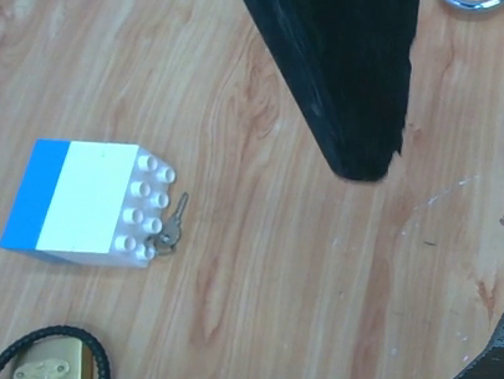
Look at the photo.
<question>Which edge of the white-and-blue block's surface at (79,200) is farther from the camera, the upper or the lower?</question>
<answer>upper</answer>
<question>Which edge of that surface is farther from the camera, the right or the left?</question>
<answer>left</answer>
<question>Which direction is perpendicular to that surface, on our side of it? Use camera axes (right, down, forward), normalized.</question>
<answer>[-0.42, -0.37, -0.83]</answer>
